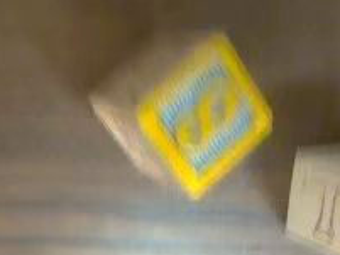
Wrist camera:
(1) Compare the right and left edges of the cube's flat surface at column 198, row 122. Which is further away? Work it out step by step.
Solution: Normal (right, down, forward): (0.49, 0.15, -0.86)
Result: The right edge
